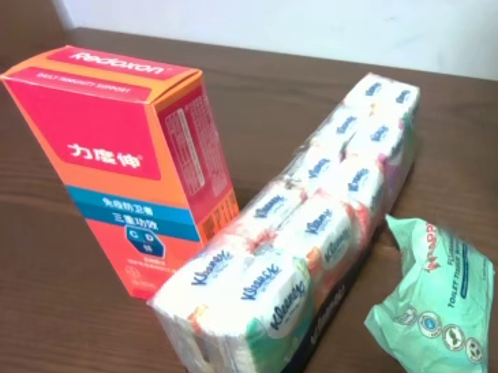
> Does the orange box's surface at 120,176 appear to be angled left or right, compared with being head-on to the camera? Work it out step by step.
Normal (right, down, forward): x=-0.43, y=0.60, z=-0.68
Result: Left.
